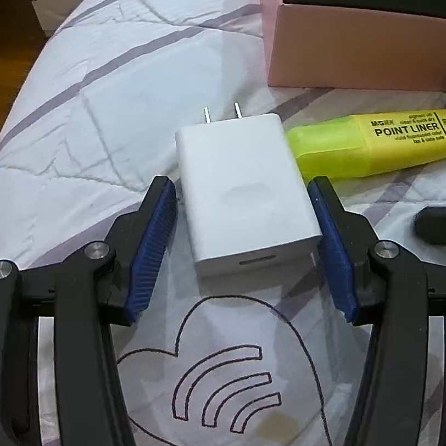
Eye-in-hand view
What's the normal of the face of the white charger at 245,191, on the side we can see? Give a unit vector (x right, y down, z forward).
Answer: x=-0.01, y=-0.35, z=-0.94
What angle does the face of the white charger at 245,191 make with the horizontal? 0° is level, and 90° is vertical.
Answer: 2 deg
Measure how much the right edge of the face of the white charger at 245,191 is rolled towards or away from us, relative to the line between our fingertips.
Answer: 0 deg
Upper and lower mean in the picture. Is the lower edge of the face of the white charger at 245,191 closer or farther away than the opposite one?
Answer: Closer
